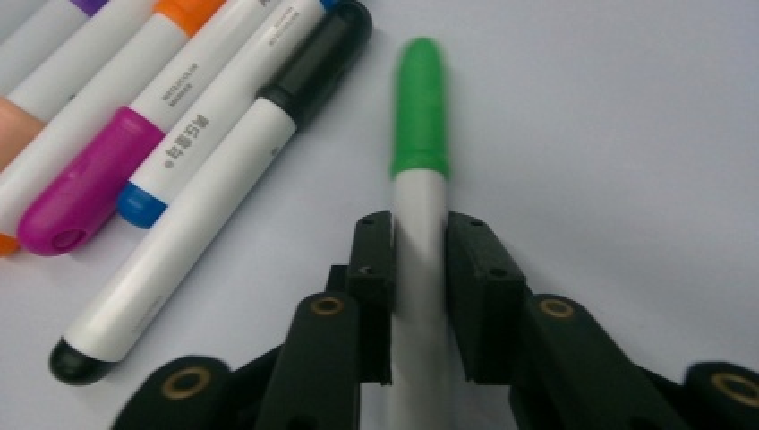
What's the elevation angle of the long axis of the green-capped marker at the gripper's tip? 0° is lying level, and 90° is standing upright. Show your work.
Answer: Ends: upper 421,38; lower 419,176
Axis, lower to upper (right, down, forward): x=0.04, y=-0.95, z=0.31
Up: x=-0.03, y=-0.30, z=-0.95
Result: 0 degrees.
